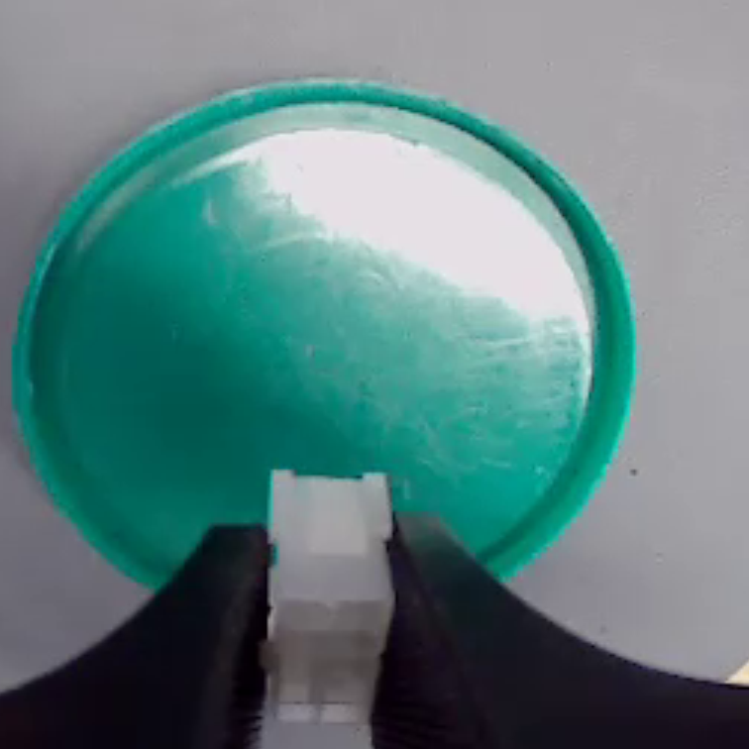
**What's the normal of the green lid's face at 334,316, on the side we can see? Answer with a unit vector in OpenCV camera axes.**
(0.11, 0.29, -0.95)

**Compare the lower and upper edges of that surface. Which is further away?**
The lower edge.

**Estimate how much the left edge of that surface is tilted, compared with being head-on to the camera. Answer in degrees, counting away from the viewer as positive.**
-4

